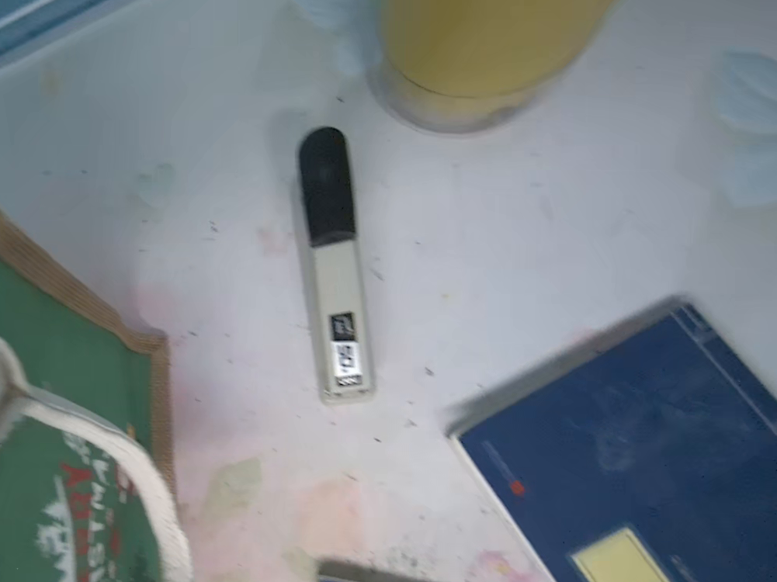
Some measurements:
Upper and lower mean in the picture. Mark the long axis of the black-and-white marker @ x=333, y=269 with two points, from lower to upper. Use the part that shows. x=347, y=401 and x=318, y=127
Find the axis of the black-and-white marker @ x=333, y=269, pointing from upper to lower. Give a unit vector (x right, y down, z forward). (0.13, 0.99, -0.01)
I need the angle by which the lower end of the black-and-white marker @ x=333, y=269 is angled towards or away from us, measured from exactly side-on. towards by 4°
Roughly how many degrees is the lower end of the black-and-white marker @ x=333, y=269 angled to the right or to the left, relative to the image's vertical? right by 6°
